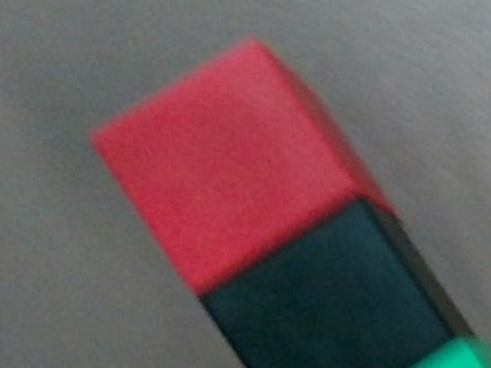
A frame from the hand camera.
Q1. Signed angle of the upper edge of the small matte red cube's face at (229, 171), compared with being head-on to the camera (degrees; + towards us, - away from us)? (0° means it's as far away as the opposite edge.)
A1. -14

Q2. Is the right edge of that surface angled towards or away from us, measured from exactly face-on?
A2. Towards.

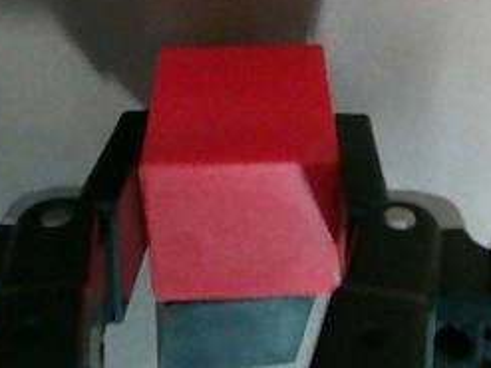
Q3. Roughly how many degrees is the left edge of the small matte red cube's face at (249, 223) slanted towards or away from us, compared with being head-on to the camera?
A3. 0°.

